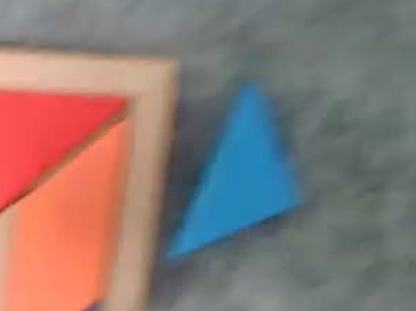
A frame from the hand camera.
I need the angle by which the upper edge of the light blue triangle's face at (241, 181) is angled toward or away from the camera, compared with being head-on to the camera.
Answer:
0 deg
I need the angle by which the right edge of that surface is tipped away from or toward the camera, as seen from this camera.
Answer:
Away by 14 deg
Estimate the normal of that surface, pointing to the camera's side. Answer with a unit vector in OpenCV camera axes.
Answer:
[0.19, -0.05, -0.98]
